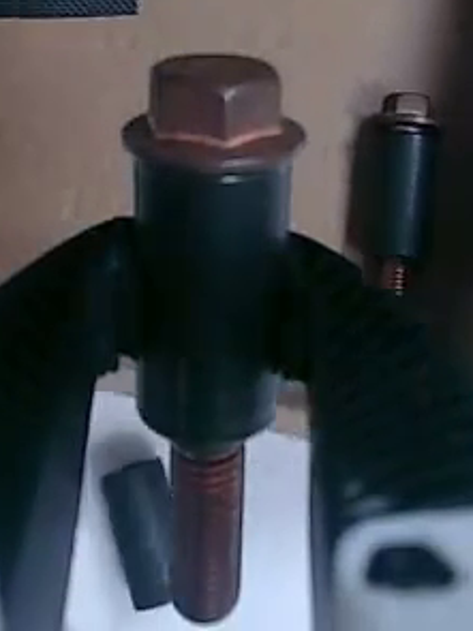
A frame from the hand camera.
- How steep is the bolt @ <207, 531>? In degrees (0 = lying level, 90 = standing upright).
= 36 degrees
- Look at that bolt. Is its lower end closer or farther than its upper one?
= farther
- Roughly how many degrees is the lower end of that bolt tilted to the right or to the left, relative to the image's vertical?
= to the left by 1 degree
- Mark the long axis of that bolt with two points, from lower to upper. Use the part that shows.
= <206, 623> and <208, 445>
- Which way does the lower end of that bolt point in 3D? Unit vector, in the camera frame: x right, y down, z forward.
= (-0.02, 0.85, 0.52)
